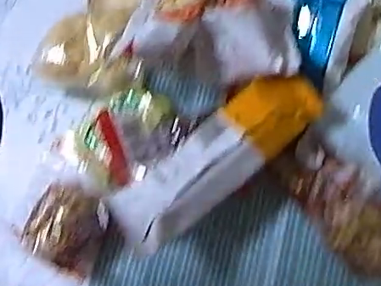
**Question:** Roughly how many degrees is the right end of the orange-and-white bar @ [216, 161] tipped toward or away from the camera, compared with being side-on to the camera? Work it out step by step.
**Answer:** Ends: right [305, 76]; left [122, 240]
Axis, left to right (right, down, forward): [0.74, -0.67, 0.01]
Result: away by 1°

